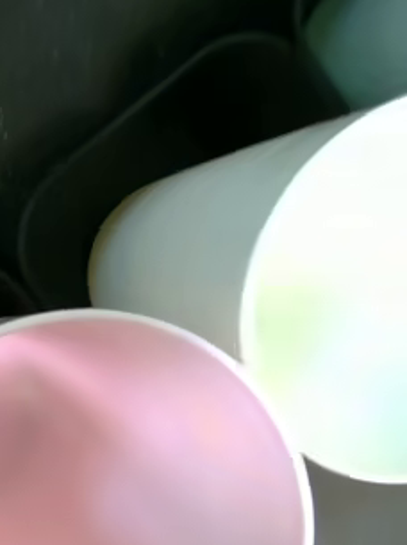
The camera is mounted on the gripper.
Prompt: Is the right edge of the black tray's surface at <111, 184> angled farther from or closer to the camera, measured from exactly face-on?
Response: farther

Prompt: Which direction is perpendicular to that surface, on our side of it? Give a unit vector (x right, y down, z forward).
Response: (0.59, 0.02, -0.81)

